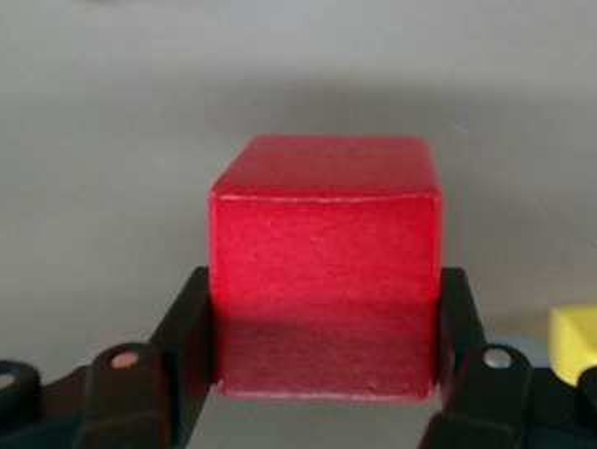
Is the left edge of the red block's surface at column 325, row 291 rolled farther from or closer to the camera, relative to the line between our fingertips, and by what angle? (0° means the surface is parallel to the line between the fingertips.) Farther by 1 degree.
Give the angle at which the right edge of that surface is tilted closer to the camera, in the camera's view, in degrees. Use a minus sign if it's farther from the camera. 5
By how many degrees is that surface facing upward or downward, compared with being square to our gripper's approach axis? Down by 1 degree.
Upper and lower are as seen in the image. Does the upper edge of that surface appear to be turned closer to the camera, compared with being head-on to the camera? Yes.
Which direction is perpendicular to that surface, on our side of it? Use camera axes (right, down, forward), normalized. x=-0.12, y=0.35, z=-0.93
